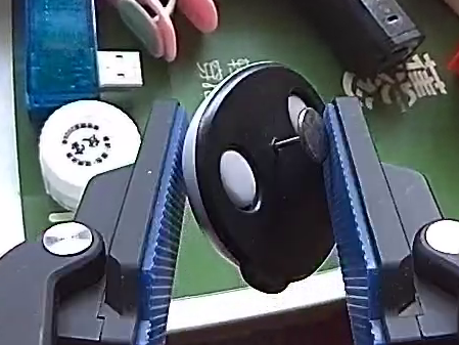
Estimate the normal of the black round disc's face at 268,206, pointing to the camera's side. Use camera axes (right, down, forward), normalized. [0.40, 0.07, -0.91]
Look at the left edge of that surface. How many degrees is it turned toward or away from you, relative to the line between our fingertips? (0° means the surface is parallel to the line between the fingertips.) toward by 25 degrees
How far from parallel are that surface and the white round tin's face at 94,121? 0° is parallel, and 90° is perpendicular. 30 degrees
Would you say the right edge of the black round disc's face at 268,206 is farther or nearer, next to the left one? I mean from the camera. farther
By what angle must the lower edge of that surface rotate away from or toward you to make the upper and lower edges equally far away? turn it toward me by 7 degrees
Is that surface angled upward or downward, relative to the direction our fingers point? up
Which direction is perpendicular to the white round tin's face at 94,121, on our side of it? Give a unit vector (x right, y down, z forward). [0.18, -0.40, -0.90]
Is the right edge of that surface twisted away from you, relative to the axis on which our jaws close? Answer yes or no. yes
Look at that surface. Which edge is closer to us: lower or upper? lower
